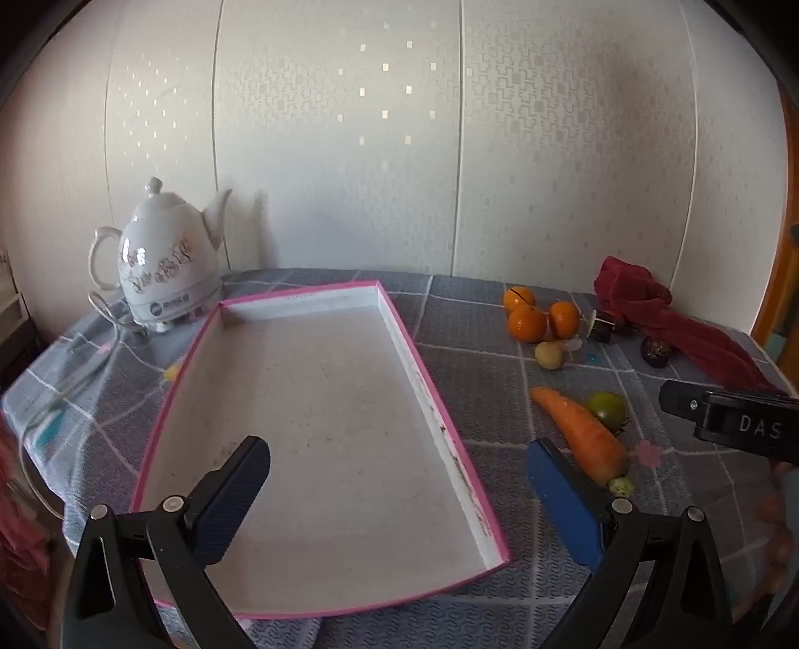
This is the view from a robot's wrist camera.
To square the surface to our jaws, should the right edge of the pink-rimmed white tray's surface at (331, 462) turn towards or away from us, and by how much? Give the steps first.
Normal (right, down, forward): [0.01, -0.86, -0.51]
Line between the fingertips: [1.00, 0.01, 0.02]
Result: 0 deg
